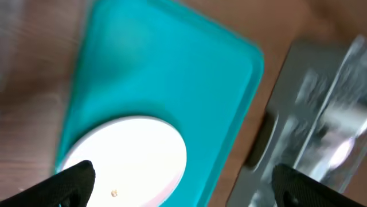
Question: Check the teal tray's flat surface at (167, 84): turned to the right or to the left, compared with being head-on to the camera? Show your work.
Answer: Normal (right, down, forward): x=0.50, y=0.33, z=-0.80
Result: right

